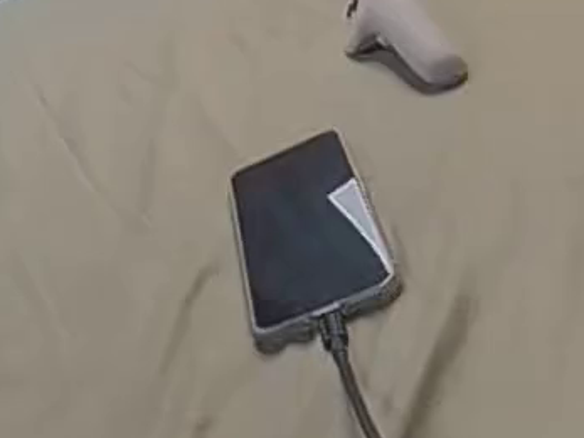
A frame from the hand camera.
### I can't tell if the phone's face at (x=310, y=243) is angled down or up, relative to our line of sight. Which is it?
Up.

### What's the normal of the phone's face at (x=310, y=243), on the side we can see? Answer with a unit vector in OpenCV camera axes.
(-0.35, -0.78, -0.52)

